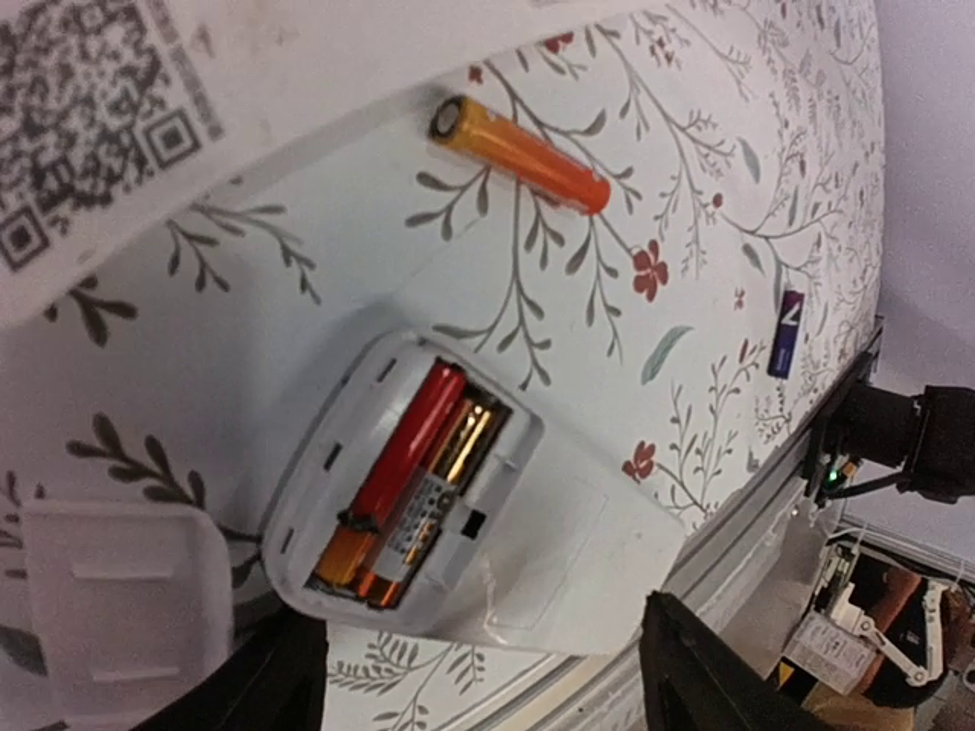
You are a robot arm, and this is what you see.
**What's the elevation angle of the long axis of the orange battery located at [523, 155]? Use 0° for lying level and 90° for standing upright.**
1 degree

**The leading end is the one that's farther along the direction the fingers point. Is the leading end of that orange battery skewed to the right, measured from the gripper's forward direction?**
Yes

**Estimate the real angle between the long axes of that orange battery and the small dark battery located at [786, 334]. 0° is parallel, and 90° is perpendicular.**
88 degrees

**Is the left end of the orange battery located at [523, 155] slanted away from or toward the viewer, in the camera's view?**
Toward

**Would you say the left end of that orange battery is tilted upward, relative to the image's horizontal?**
Yes

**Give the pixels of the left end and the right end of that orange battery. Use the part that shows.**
[437, 110] and [606, 203]

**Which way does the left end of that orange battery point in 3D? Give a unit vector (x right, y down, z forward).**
[-0.73, -0.12, -0.68]

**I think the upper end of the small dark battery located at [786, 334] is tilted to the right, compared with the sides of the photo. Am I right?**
Yes

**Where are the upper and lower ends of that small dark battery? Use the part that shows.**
[794, 291] and [777, 377]

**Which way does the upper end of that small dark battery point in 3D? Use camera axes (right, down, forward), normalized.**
[0.21, -0.97, -0.11]

